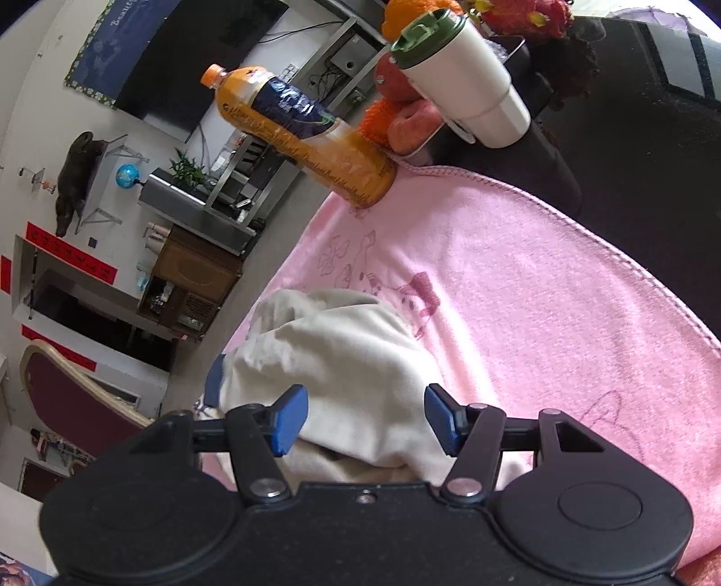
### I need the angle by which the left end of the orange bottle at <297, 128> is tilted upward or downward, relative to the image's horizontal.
Upward by 34 degrees.

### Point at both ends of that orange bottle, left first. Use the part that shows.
<205, 71> and <386, 192>

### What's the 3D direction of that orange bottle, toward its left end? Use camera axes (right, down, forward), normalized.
[-0.74, -0.42, -0.52]

